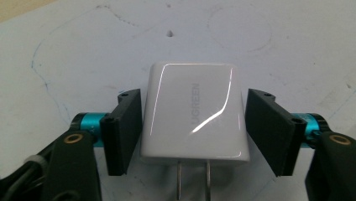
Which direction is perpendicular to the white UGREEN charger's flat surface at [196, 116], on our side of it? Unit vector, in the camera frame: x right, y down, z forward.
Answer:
[0.00, -0.42, -0.91]
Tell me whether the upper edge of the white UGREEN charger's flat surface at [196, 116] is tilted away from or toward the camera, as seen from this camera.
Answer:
away from the camera
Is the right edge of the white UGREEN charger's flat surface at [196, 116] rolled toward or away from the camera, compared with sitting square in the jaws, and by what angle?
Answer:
0°
